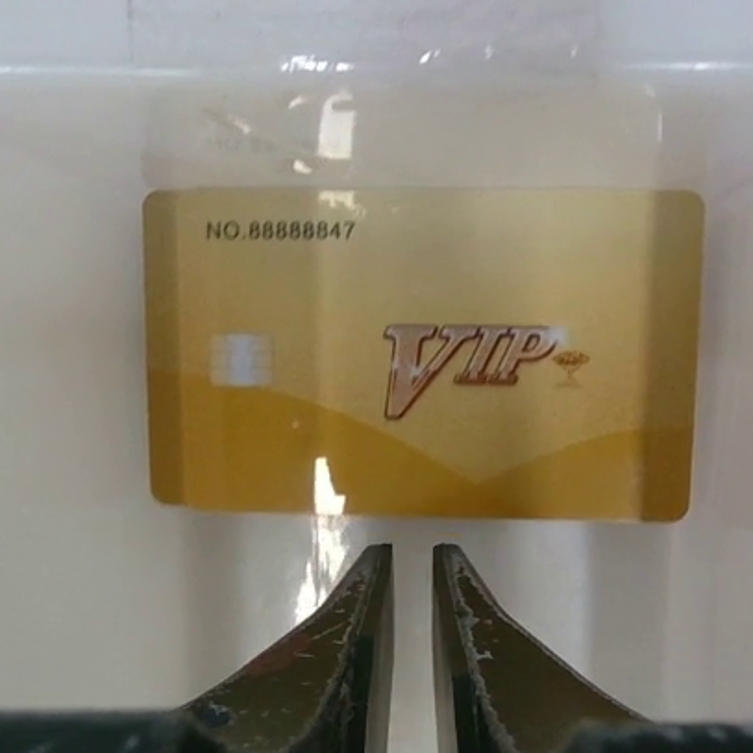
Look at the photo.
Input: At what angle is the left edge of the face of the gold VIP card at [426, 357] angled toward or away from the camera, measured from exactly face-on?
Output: Away by 1 deg
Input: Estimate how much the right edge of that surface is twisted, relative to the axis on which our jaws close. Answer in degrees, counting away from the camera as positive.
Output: -1
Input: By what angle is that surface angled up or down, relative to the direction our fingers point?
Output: Up by 44 deg
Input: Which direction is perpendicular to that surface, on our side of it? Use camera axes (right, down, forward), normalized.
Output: x=-0.08, y=0.01, z=-1.00
